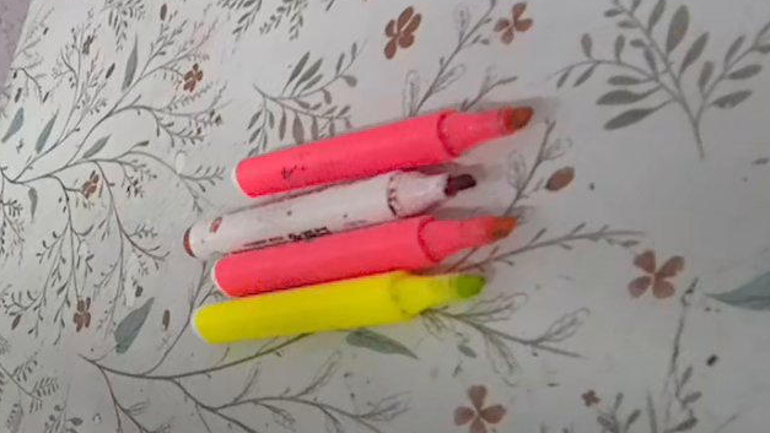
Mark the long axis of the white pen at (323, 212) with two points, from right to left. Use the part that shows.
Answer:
(475, 179) and (184, 242)
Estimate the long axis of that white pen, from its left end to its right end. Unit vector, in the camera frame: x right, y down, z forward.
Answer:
[0.80, -0.14, -0.58]
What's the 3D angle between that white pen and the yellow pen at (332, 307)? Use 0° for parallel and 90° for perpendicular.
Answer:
3°
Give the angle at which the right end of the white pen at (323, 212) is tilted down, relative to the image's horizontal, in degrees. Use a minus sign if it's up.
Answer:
-12
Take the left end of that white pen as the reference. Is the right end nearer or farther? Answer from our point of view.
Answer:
nearer
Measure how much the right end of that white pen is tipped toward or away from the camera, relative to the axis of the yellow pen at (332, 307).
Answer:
0°
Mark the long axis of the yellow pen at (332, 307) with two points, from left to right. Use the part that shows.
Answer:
(194, 329) and (483, 283)
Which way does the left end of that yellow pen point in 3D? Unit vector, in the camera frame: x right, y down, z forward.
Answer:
[-0.80, 0.19, 0.58]
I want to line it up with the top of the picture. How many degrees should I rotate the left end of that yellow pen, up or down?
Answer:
turn it up by 9°
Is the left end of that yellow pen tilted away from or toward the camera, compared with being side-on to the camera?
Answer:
away from the camera
